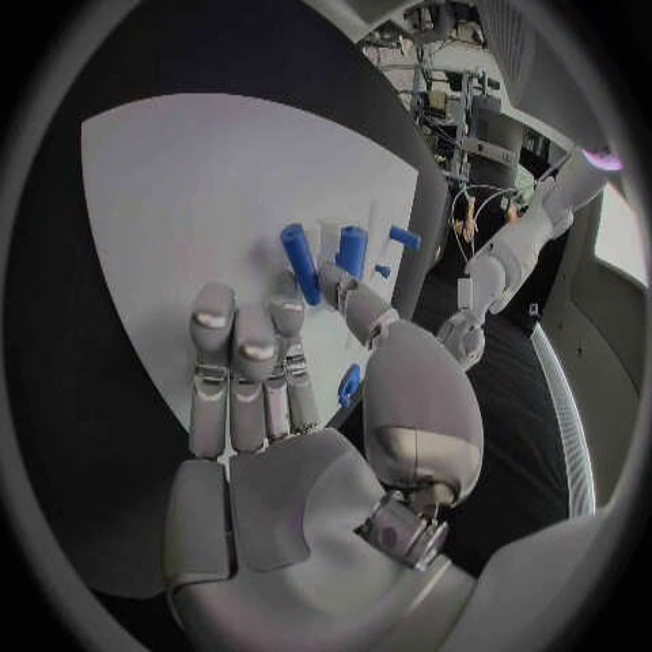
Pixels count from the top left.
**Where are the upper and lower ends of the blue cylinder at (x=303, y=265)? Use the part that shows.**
(x=289, y=226) and (x=317, y=303)

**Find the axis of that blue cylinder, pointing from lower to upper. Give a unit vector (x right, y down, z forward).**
[-0.23, -0.50, -0.84]

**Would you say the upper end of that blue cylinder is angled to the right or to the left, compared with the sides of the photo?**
left

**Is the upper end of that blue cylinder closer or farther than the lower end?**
closer

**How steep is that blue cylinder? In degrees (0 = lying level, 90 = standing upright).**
1°

